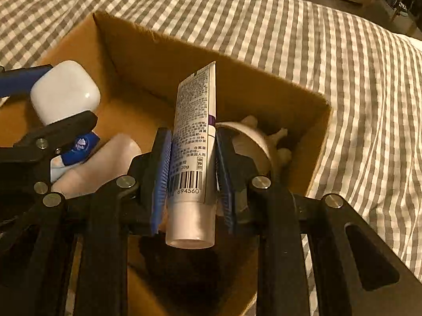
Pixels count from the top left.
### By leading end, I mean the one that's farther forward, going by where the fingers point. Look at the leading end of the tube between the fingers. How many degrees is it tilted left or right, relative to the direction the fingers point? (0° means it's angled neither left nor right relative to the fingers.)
3° right

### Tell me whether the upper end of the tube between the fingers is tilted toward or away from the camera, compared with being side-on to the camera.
away from the camera

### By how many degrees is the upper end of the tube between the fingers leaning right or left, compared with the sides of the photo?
3° right

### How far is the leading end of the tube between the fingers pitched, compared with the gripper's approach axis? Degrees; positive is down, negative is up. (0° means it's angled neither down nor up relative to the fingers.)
-24

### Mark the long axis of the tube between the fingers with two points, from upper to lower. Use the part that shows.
(197, 61) and (189, 249)

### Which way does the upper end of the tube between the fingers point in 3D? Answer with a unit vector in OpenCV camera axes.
x=-0.01, y=-0.86, z=0.51

